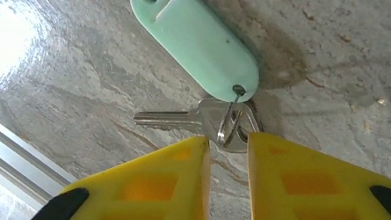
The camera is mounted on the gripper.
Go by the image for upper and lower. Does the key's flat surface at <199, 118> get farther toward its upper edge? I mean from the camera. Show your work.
Normal (right, down, forward): x=-0.41, y=0.69, z=-0.60
Result: nope
